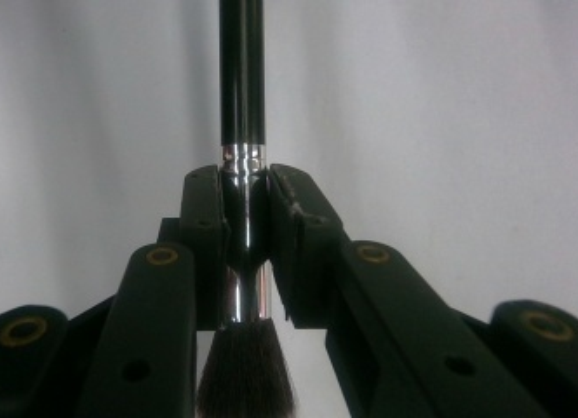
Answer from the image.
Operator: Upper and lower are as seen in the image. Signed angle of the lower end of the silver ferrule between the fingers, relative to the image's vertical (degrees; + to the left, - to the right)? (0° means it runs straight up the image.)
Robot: -1
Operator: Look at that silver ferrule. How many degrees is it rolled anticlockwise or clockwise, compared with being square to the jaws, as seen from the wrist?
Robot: 1° anticlockwise
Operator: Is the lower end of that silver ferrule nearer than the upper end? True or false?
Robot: false
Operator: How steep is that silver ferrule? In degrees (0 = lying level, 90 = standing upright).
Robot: 6°
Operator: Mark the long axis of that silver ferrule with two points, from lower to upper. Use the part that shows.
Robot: (248, 325) and (245, 144)
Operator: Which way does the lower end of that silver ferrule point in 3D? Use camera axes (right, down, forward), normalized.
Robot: [0.00, 1.00, 0.09]
